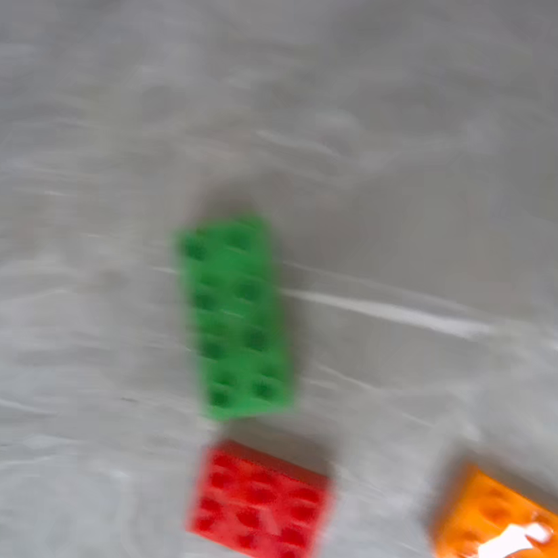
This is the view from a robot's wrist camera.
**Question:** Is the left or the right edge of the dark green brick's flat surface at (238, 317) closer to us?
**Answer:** The right edge

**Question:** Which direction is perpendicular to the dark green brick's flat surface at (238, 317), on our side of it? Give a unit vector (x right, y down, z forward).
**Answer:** (-0.25, -0.10, -0.96)

